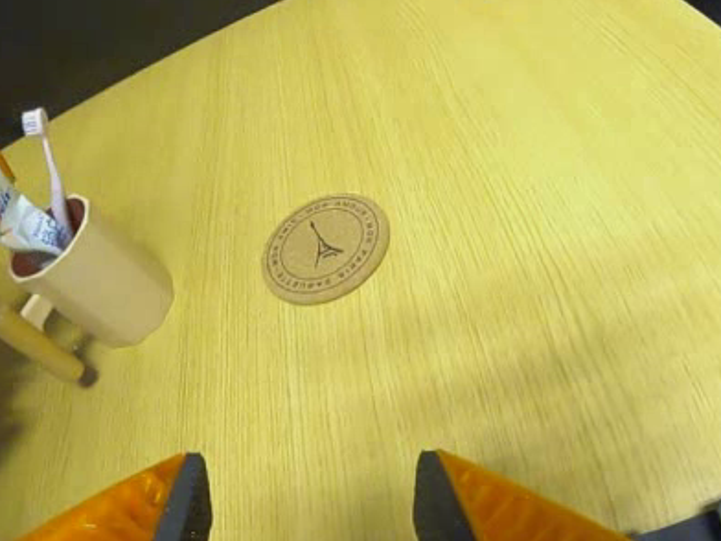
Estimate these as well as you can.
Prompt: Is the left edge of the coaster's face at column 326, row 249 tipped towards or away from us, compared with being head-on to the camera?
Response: Away

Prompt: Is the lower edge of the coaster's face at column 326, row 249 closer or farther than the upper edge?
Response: Closer

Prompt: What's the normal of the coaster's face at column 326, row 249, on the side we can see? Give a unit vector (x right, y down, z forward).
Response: [-0.40, -0.55, -0.74]

